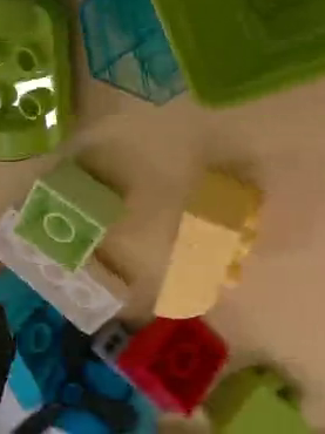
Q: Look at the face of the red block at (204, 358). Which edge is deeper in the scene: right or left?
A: Right.
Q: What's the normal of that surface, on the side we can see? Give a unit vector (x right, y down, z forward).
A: (0.39, -0.31, -0.87)
